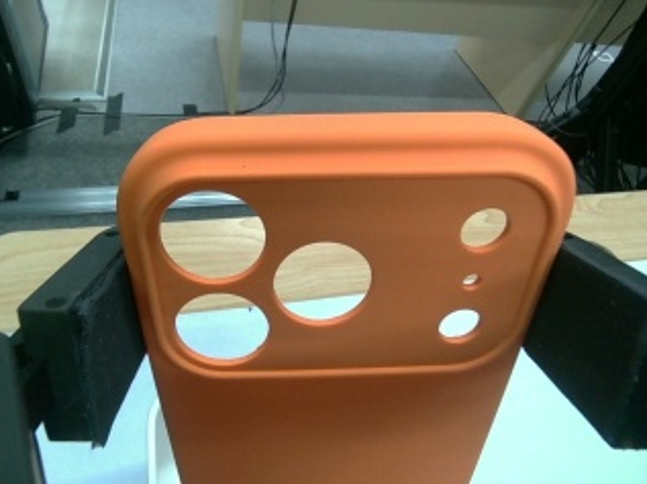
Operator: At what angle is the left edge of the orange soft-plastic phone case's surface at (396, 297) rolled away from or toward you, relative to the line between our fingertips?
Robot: 1° toward
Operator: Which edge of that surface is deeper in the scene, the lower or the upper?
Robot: lower
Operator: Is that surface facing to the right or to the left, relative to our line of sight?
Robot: right
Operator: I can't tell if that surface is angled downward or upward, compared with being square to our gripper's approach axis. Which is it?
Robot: down
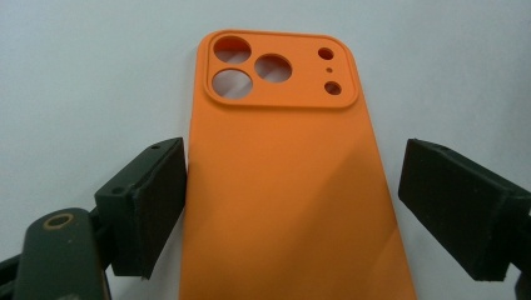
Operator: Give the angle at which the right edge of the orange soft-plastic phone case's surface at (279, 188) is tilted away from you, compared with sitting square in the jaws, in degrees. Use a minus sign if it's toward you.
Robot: 6
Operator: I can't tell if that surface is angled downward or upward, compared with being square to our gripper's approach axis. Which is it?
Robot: up
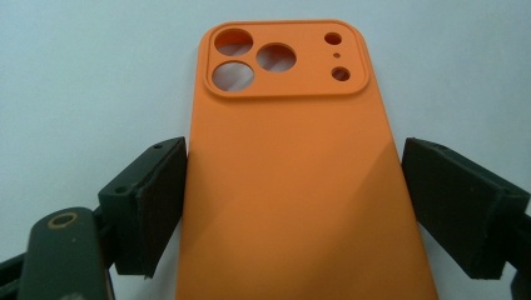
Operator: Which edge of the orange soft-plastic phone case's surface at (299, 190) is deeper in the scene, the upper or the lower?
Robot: upper
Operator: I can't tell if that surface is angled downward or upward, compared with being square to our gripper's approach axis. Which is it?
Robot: up
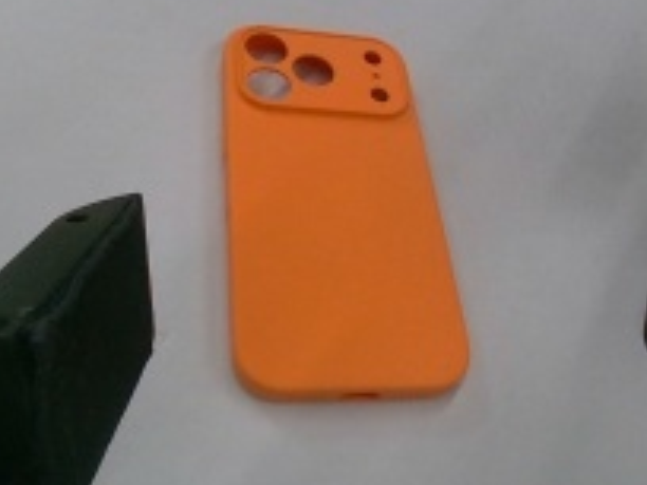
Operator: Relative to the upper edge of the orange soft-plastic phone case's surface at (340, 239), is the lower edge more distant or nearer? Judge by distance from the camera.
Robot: nearer
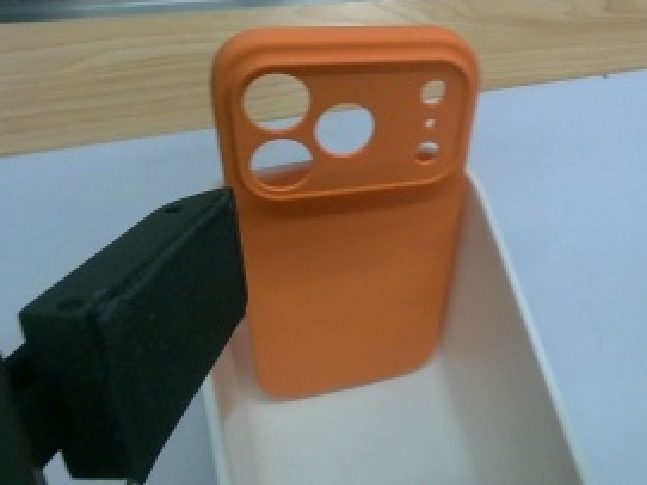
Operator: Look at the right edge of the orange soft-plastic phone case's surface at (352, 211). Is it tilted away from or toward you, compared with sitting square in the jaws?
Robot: away
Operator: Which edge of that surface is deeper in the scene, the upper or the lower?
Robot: lower
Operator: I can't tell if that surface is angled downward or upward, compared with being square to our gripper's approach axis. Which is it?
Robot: down
